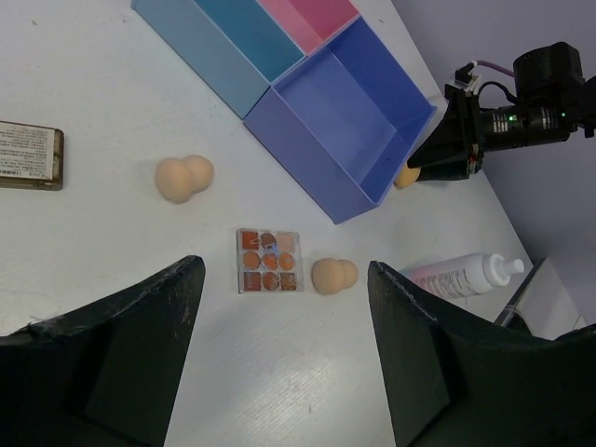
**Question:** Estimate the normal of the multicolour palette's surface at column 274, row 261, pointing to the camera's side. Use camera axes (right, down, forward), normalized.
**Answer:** [0.49, -0.31, -0.82]

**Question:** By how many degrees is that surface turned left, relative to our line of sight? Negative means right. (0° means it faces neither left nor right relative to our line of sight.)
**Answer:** -26

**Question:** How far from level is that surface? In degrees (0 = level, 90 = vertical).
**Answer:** 3°

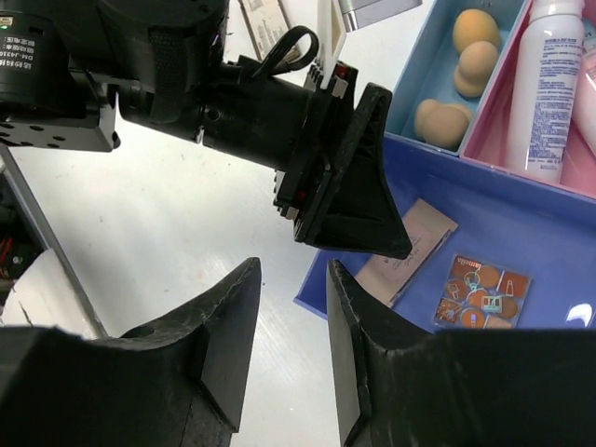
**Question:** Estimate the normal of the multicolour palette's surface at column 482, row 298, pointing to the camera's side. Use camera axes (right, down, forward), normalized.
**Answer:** [-0.35, -0.19, -0.92]

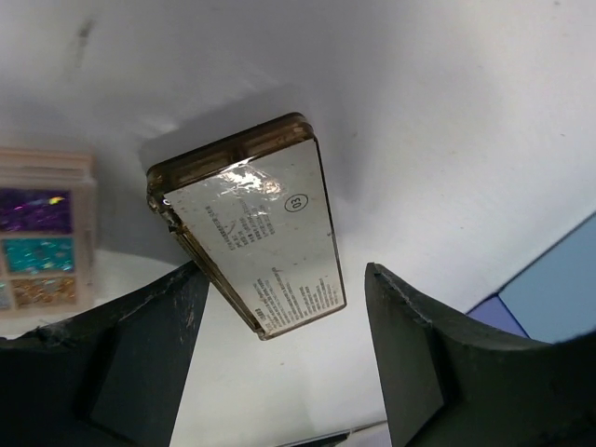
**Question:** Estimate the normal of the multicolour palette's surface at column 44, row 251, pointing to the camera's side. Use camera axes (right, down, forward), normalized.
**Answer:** [0.32, 0.74, -0.59]

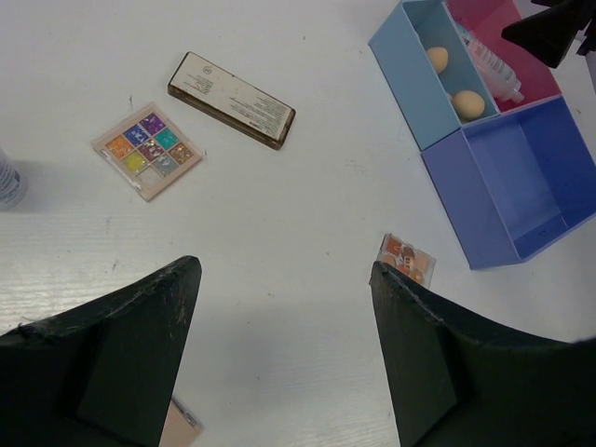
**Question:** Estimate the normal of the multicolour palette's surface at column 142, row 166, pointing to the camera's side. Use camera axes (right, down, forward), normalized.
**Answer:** [0.37, -0.22, -0.90]

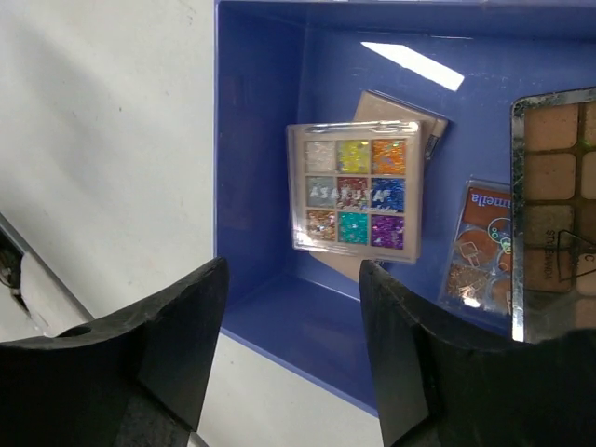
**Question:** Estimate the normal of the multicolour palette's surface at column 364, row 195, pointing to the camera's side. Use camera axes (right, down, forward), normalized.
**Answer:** [-0.54, 0.23, -0.81]

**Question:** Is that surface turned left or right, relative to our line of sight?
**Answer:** left

